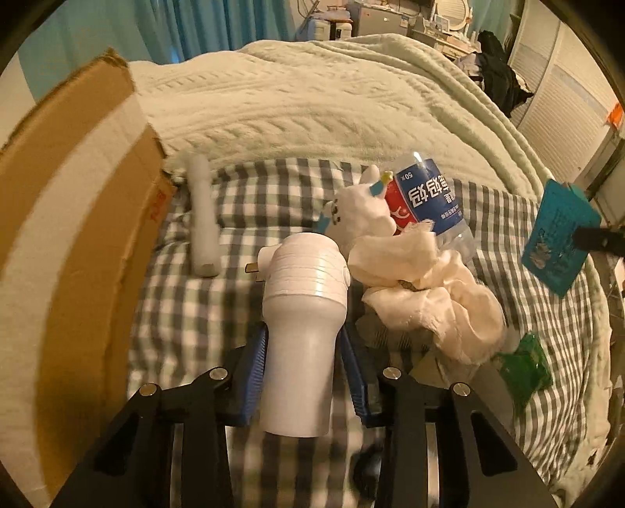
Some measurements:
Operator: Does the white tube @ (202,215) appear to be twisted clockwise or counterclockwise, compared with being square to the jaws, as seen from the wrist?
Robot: Counterclockwise
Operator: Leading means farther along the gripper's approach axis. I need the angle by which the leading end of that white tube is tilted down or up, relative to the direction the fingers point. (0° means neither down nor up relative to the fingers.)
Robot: Up by 50 deg
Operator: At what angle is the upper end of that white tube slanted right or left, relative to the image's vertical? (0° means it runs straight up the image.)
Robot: Left by 5 deg
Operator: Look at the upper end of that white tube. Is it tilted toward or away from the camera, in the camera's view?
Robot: Away
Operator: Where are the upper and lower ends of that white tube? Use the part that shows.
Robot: (198,153) and (210,277)
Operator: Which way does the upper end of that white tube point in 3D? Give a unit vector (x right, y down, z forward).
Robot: x=-0.33, y=-0.84, z=0.43
